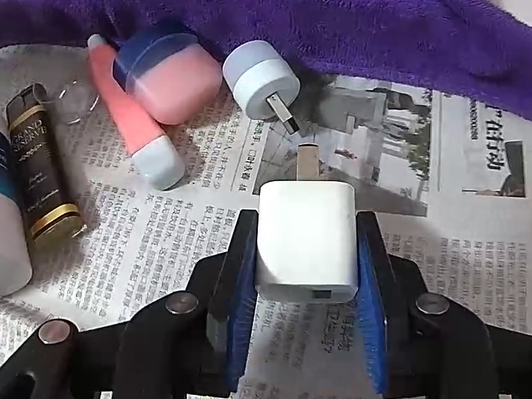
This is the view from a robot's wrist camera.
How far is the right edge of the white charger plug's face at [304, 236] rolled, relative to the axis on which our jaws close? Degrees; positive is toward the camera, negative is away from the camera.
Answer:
5
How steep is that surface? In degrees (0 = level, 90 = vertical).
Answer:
1°
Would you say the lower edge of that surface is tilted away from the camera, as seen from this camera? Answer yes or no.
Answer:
no
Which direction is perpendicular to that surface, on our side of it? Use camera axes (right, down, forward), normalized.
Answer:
(-0.17, -0.36, -0.92)
